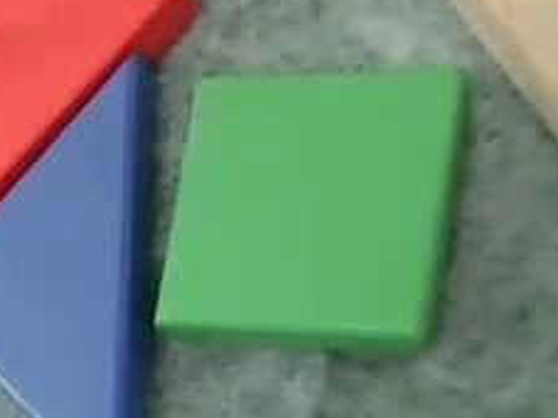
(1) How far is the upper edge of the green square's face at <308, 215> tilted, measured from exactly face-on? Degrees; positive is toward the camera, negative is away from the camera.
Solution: -25
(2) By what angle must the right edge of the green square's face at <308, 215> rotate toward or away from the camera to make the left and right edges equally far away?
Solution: turn it away from the camera by 13 deg
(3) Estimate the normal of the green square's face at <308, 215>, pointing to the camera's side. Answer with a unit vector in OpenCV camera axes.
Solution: [-0.23, -0.42, -0.88]
